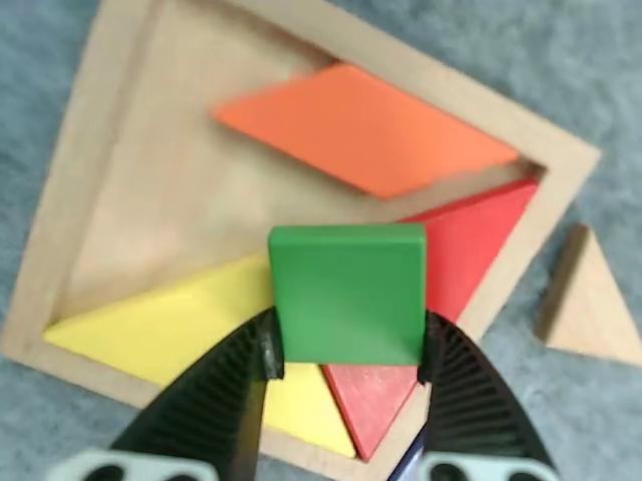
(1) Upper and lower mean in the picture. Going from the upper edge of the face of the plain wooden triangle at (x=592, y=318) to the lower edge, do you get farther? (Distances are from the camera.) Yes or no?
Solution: Yes.
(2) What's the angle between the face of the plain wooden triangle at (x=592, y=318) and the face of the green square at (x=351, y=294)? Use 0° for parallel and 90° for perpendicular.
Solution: 15°.
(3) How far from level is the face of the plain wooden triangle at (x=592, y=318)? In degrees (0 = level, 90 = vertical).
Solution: 4°.
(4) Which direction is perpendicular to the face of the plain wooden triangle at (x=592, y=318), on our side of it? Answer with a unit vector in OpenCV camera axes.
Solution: [0.01, 0.25, -0.97]
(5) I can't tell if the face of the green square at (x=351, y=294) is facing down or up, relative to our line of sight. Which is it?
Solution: Down.
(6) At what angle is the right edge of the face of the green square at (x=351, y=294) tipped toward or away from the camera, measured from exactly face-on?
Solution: 6° toward.
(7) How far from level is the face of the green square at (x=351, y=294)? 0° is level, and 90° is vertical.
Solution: 11°.
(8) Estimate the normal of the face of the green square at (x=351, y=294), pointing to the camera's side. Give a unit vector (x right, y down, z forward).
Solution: [-0.15, 0.44, -0.89]
